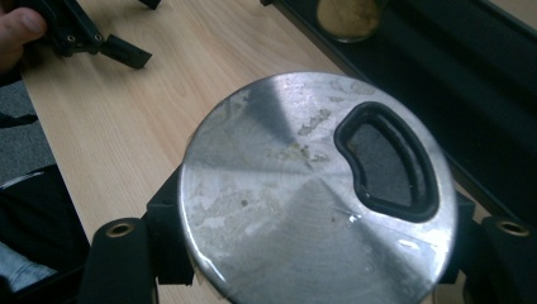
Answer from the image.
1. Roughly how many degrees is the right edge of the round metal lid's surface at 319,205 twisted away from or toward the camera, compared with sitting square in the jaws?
away from the camera by 1°
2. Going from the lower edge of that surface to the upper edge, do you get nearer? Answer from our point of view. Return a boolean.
false
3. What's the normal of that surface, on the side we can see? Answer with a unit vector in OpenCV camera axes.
x=0.03, y=-0.40, z=-0.92
